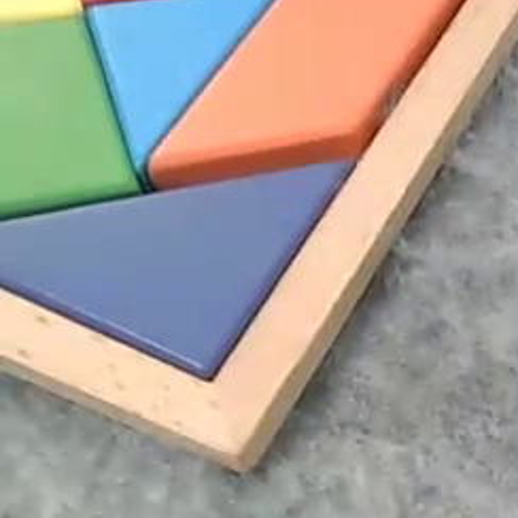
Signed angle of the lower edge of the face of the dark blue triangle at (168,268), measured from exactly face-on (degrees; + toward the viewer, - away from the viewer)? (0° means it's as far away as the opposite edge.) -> 31
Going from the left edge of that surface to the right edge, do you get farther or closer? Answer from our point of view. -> Closer.
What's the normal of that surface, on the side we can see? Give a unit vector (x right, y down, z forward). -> (-0.12, -0.52, -0.84)
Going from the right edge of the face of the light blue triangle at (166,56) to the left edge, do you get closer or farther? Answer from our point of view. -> Farther.
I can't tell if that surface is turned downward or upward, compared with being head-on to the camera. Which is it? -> Upward.
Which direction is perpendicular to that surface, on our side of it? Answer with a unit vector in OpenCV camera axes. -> (-0.12, -0.52, -0.85)
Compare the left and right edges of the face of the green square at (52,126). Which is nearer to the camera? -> The right edge.
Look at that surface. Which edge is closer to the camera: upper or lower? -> The lower edge.
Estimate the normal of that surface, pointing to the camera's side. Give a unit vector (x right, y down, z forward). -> (-0.13, -0.50, -0.85)
